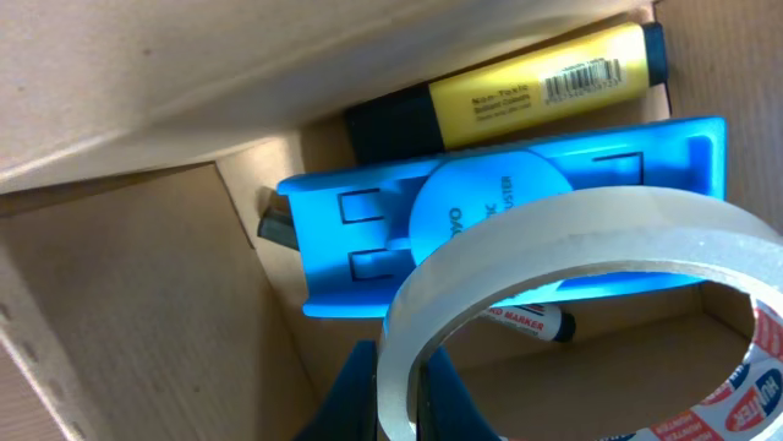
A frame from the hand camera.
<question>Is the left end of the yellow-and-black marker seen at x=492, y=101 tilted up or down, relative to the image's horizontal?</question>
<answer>down</answer>
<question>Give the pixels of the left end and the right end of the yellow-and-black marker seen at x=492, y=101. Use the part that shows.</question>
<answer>x=352, y=143 and x=664, y=49</answer>
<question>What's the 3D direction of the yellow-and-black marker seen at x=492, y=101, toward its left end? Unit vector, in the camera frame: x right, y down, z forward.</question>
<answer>x=-0.96, y=0.27, z=0.12</answer>
